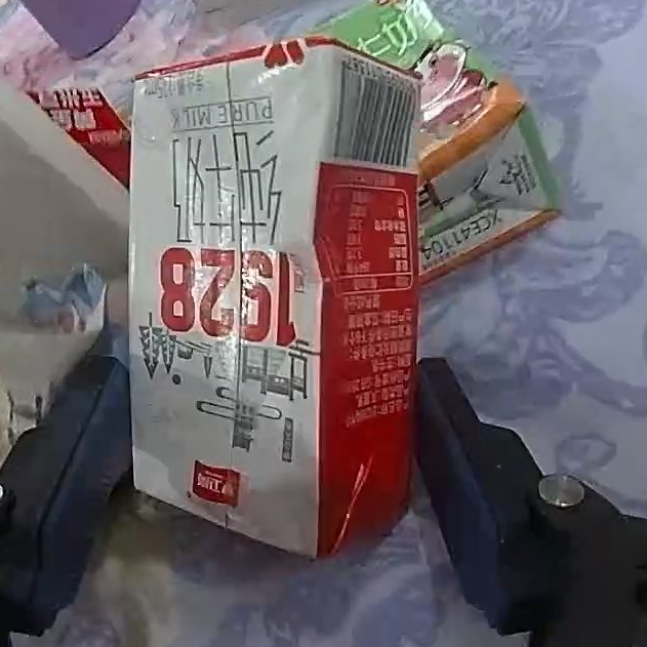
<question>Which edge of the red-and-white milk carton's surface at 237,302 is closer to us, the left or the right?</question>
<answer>The right edge</answer>
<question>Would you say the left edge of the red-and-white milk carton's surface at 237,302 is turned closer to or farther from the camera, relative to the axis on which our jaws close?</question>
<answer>Farther</answer>
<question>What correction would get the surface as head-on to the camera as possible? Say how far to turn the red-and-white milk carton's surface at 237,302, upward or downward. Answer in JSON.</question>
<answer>{"turn": "up", "degrees": 3}</answer>
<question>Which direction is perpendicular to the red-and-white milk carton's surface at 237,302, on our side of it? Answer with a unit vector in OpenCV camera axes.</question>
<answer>x=-0.49, y=0.08, z=-0.87</answer>
